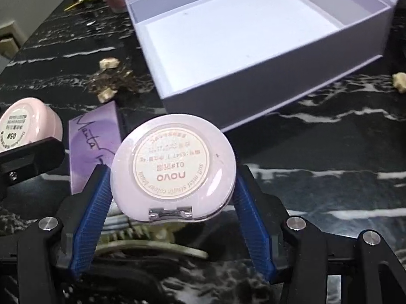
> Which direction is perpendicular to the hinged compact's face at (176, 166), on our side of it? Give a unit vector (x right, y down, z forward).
[-0.10, -0.42, -0.90]
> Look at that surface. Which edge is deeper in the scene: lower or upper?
The upper edge.
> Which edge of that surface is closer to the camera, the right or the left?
The right edge.
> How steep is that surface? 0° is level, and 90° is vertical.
7°.
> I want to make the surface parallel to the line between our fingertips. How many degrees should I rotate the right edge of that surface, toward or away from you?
Turn it 11° away from me.
